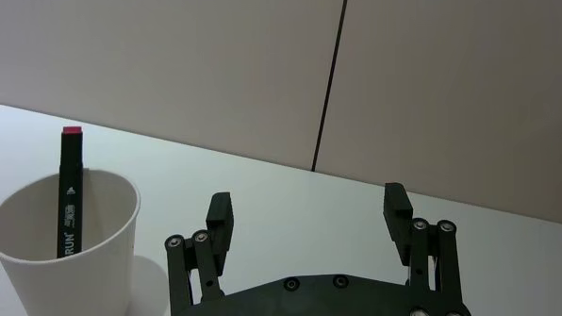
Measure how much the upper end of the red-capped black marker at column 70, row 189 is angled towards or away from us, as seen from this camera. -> Towards by 5 deg.
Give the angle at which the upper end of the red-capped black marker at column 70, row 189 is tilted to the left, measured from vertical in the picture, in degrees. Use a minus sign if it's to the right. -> -1
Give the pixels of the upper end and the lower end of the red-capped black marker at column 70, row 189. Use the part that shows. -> column 72, row 126 and column 69, row 256
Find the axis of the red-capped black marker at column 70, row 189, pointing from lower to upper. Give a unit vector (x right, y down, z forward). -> (-0.05, -1.00, -0.05)
